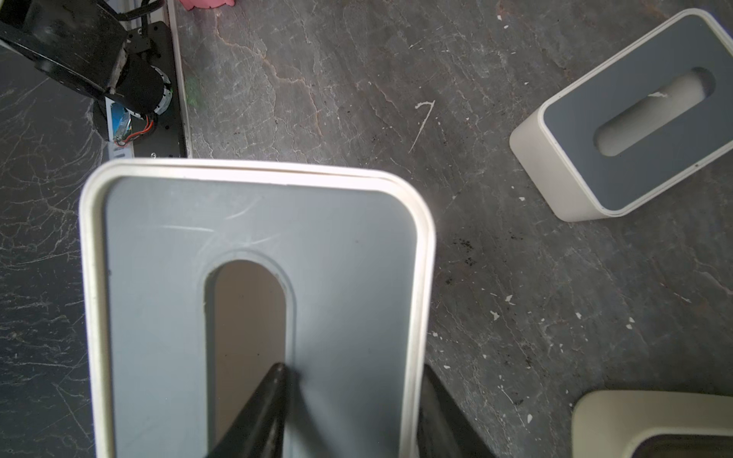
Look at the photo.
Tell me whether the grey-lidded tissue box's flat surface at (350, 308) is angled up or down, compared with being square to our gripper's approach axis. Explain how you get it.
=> Normal (right, down, forward): [-0.07, 0.10, -0.99]
Fingers: [-0.04, -0.44, 0.90]
Result: Up
